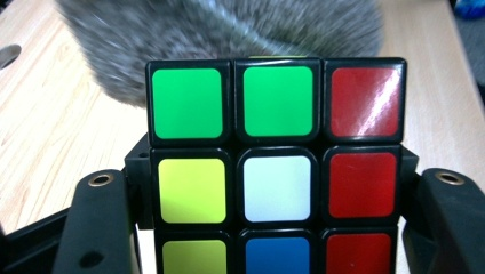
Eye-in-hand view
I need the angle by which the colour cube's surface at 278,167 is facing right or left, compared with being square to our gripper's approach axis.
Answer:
2° left
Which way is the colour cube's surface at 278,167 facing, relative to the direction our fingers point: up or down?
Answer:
up
